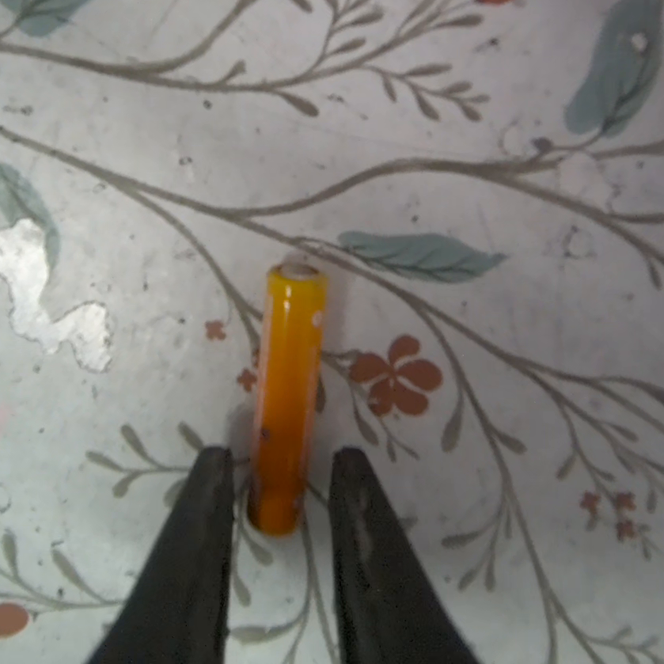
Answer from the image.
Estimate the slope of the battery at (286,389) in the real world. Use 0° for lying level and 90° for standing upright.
2°
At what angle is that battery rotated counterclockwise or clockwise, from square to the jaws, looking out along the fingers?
6° CW
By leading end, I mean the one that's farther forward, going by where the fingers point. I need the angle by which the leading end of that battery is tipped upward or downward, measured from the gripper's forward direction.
73° up
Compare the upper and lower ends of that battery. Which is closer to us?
Upper
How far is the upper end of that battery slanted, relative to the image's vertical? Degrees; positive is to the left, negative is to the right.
-5
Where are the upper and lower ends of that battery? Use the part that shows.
(298,264) and (273,536)
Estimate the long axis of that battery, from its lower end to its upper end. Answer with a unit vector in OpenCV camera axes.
[0.12, -0.90, -0.41]
